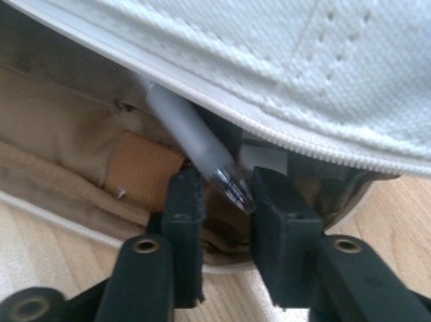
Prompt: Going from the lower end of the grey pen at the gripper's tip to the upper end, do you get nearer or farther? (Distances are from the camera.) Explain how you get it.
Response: Ends: upper (142, 74); lower (253, 210)
Axis, lower to upper (right, down, forward): [-0.62, -0.76, 0.20]
Result: farther

